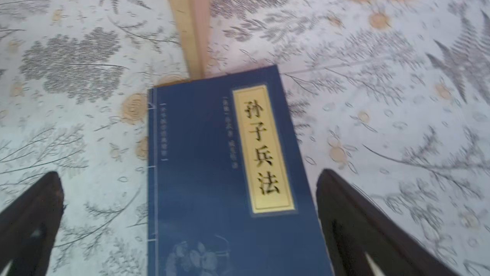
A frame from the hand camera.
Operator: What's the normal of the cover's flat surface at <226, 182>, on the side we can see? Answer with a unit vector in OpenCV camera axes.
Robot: x=-0.02, y=-0.19, z=-0.98
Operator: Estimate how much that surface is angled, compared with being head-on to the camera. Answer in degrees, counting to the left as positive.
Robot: 5
